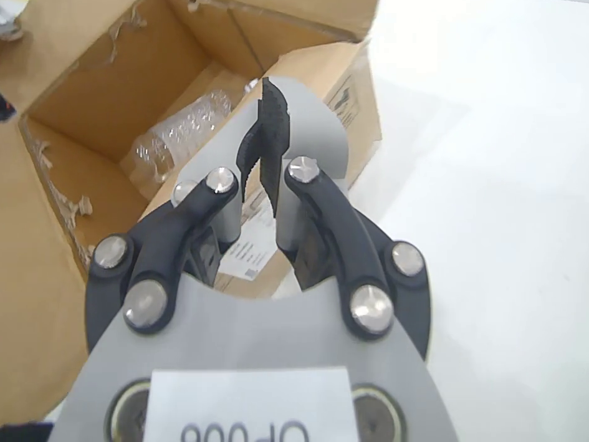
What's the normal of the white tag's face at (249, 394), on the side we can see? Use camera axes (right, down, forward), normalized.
(0.09, -0.48, -0.87)

